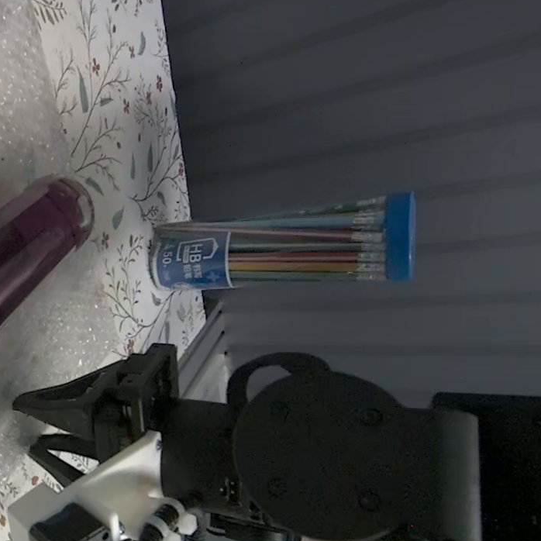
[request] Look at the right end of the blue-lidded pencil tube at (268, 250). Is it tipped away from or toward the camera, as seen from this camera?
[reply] toward
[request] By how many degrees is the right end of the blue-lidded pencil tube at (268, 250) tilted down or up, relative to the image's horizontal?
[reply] 7 degrees up
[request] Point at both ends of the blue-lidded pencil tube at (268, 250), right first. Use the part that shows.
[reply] (415, 233) and (151, 263)
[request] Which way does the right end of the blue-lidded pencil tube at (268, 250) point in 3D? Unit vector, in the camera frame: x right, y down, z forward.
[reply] (0.98, -0.06, -0.19)
